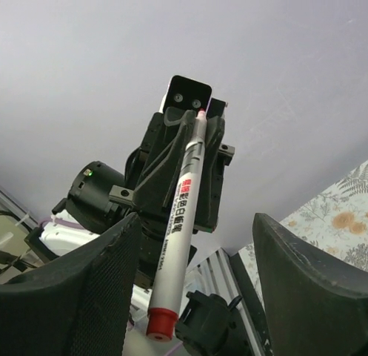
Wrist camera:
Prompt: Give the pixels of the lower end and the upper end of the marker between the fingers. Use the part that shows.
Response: (156, 341) and (204, 110)

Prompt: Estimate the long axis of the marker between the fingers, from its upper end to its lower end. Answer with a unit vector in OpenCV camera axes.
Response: [-0.16, 0.72, -0.68]

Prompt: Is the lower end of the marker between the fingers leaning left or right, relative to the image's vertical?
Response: Left.

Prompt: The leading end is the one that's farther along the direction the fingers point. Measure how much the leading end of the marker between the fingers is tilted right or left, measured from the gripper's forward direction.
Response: 7 degrees right.

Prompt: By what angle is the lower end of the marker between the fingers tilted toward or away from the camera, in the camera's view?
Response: 40 degrees toward the camera.

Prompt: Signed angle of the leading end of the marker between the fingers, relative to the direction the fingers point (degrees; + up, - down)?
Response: -3

